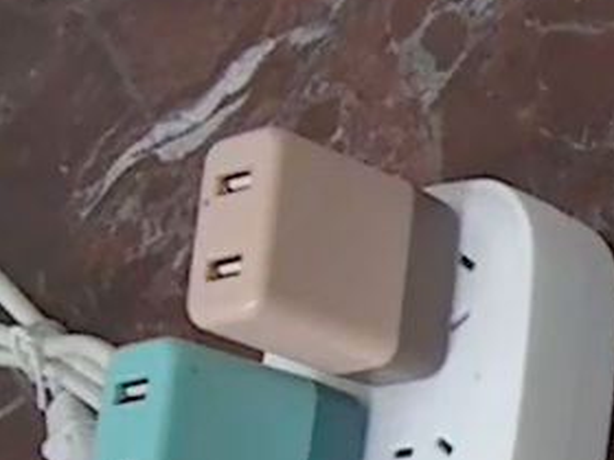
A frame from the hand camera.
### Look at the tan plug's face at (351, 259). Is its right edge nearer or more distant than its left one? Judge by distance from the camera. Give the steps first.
Normal (right, down, forward): x=0.55, y=-0.19, z=-0.82
Result: More distant.

